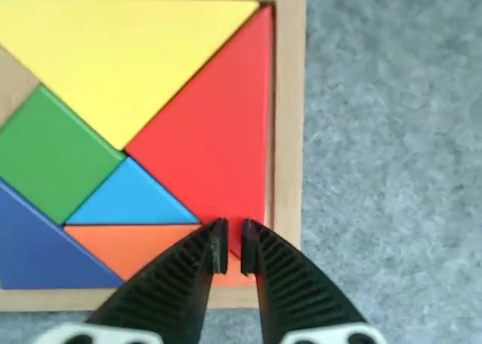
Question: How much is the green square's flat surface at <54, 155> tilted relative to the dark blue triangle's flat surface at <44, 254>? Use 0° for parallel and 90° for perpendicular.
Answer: 4 degrees

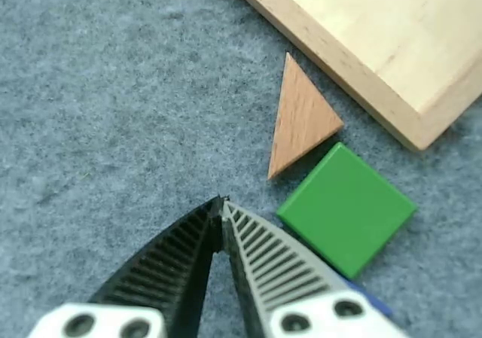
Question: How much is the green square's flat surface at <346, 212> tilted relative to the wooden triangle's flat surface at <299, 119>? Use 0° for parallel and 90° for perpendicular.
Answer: 3 degrees

